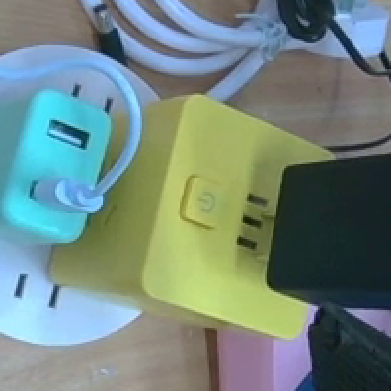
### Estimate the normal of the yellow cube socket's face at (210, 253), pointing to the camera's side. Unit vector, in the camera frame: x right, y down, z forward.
(0.55, -0.03, -0.83)

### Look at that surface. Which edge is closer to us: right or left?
Left.

